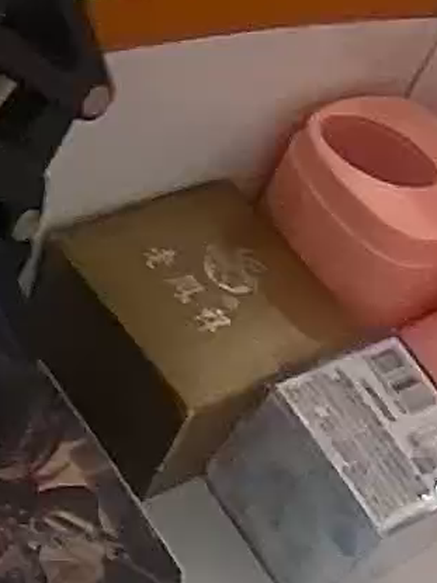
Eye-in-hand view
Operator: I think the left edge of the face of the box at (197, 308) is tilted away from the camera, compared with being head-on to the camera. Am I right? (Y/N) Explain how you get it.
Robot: Normal (right, down, forward): [0.31, -0.61, -0.73]
Result: N
